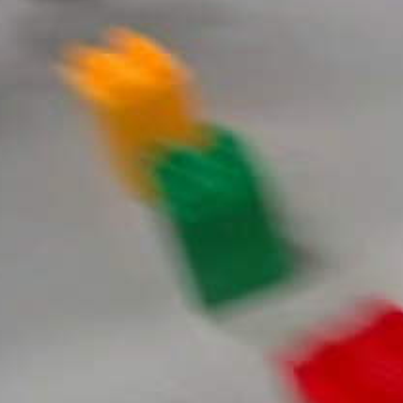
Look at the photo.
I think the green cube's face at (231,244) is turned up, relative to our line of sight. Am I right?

No

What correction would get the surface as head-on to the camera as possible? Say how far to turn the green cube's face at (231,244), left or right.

Turn it left by 18°

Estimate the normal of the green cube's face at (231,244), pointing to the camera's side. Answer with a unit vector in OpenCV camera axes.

(0.25, 0.41, -0.88)

